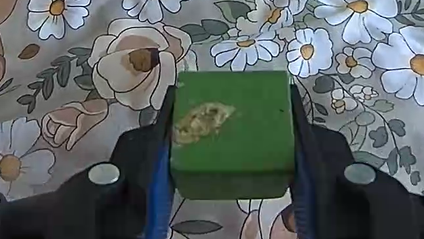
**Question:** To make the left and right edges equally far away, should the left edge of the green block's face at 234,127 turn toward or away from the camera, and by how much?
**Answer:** turn it toward the camera by 4 degrees

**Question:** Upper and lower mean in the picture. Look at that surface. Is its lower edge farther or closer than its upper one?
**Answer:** closer

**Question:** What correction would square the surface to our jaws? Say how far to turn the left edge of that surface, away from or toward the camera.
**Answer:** turn it toward the camera by 4 degrees

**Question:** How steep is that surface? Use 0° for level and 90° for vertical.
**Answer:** 2 degrees

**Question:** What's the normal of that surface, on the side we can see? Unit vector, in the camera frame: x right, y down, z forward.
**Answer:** (-0.11, -0.44, -0.89)

